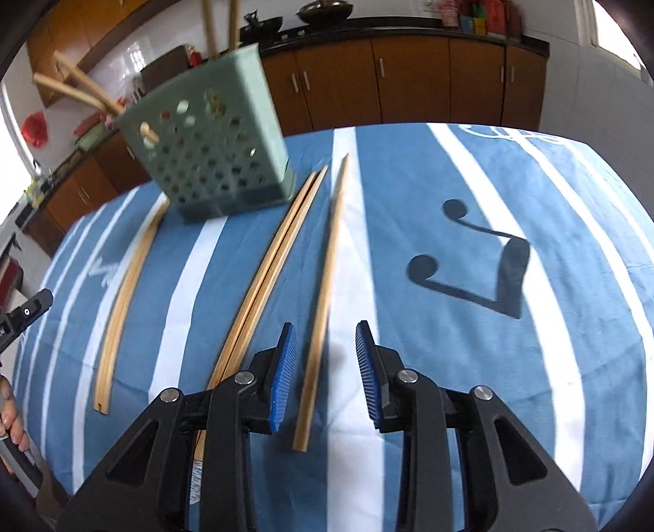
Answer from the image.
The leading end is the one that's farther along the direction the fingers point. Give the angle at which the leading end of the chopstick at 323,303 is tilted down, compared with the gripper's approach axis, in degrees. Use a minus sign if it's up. -40
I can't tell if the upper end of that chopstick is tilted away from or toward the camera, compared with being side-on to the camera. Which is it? away
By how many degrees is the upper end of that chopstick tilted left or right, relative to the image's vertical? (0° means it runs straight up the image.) right by 9°
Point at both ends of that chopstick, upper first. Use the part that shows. 346,154 and 299,451
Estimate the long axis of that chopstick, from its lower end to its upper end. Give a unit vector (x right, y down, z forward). (0.13, -0.81, 0.58)
